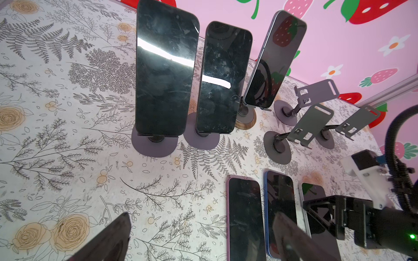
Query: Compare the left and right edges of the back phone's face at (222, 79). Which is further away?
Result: the right edge
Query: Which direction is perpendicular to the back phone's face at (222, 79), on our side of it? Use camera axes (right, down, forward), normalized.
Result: [0.29, 0.34, -0.89]
